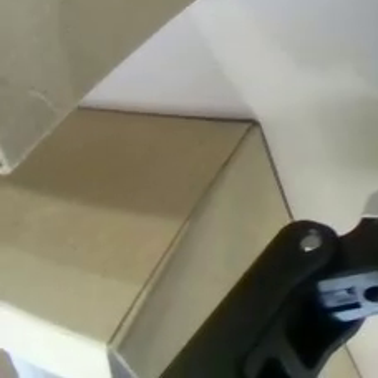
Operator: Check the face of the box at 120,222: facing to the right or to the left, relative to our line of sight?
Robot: left
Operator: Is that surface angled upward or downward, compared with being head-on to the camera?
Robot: up
